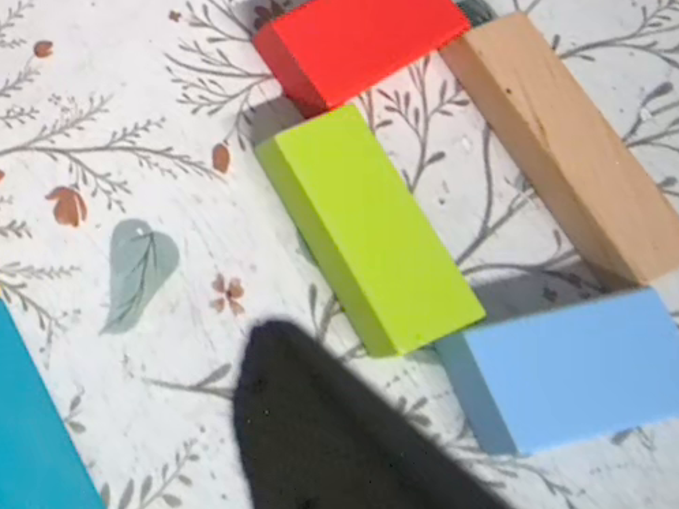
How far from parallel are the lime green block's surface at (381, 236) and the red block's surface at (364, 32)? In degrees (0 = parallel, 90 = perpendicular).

1°.

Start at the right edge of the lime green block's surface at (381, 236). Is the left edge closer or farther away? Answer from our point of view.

Closer.

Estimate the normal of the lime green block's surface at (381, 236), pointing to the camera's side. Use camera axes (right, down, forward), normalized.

(0.45, -0.19, -0.87)

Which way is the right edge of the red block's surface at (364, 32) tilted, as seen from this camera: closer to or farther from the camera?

Farther.

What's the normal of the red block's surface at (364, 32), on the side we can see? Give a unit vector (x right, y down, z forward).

(0.47, -0.17, -0.87)

